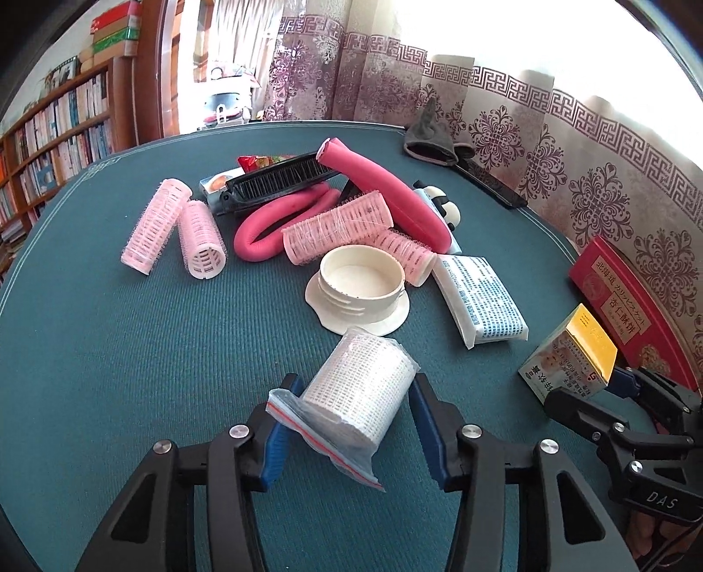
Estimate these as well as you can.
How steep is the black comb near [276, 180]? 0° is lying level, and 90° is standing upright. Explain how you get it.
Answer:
Ends: right [334, 160]; left [219, 205]
Axis, left to right (right, down, forward): (0.84, -0.44, 0.30)
Up: (0.15, -0.67, -0.72)
Result: 12 degrees
